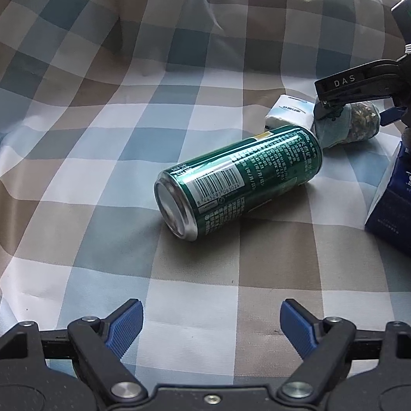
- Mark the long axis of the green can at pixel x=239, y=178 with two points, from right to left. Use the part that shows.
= x=318, y=142 and x=162, y=215
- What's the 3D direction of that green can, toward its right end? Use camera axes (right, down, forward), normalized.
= (0.82, -0.42, 0.38)
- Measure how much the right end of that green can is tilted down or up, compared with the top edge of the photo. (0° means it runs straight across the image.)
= 25° up
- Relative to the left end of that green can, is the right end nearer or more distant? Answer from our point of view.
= more distant
